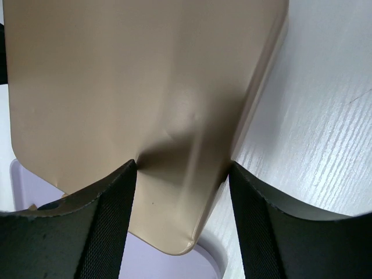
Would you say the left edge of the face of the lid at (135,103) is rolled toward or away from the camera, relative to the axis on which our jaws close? away
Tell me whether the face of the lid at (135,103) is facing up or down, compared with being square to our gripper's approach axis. up
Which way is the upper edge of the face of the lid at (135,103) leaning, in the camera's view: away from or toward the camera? toward
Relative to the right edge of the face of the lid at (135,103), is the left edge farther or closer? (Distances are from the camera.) farther
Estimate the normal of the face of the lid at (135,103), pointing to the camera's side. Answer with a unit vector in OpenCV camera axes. (-0.39, 0.27, -0.88)
